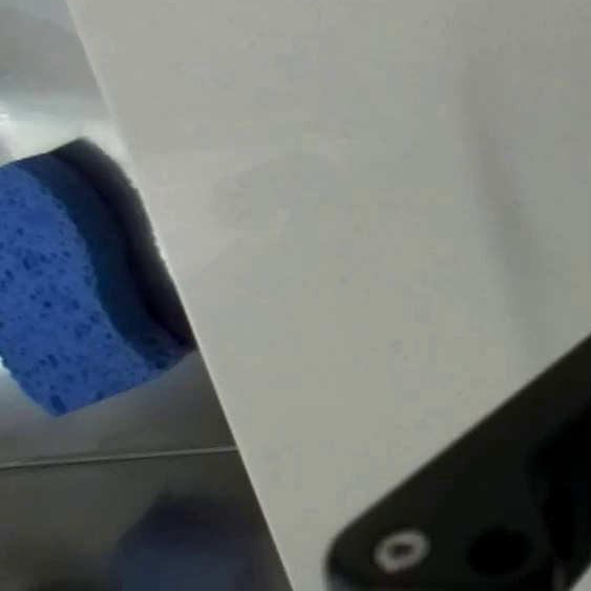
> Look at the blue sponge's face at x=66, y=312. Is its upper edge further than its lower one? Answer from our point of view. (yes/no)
no
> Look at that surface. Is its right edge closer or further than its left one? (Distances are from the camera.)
closer
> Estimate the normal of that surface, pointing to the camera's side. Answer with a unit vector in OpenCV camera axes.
[-0.46, 0.41, -0.79]
